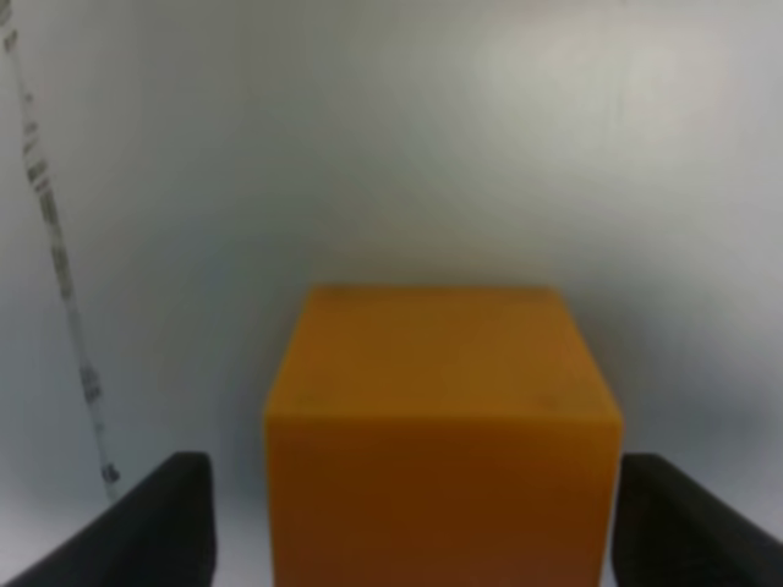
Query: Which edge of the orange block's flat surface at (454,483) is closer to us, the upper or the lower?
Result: the upper edge
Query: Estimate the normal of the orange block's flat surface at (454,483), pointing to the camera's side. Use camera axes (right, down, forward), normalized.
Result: [0.01, 0.32, -0.95]
